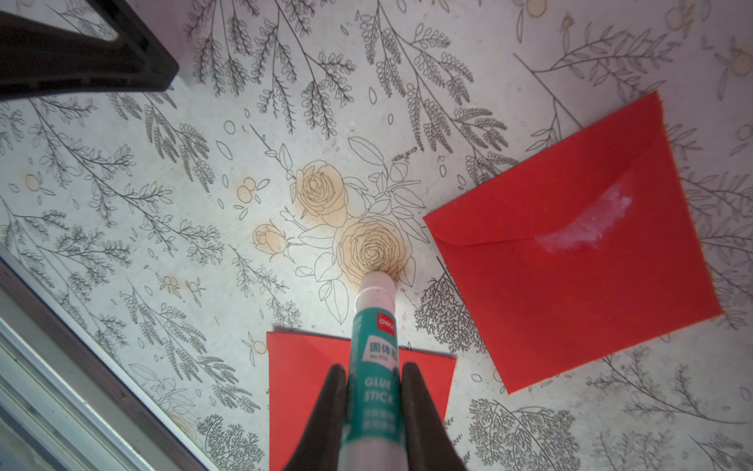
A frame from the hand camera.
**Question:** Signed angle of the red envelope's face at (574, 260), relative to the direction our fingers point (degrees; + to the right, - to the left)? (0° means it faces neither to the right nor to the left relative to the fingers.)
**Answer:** -5

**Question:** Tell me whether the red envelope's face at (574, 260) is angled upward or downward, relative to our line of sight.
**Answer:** Downward.

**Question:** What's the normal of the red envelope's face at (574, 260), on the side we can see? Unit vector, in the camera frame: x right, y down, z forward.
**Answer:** x=-0.08, y=0.26, z=-0.96

